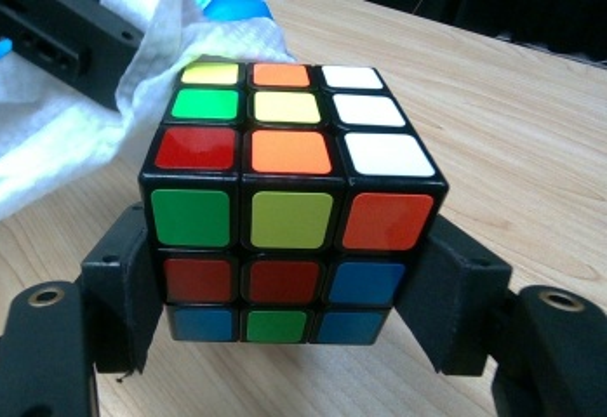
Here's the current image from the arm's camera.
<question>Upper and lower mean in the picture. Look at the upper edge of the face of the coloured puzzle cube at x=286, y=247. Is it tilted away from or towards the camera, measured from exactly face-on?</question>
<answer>towards</answer>
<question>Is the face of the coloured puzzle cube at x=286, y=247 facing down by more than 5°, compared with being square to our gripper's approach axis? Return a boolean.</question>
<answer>true</answer>
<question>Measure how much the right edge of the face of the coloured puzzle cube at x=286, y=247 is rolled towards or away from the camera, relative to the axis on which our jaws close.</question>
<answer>0°</answer>
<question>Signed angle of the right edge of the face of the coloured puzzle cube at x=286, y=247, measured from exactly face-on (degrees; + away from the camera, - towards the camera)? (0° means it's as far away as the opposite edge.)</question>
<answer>7</answer>
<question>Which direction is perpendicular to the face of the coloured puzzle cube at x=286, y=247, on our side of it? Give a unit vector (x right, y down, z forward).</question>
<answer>(0.13, 0.61, -0.78)</answer>
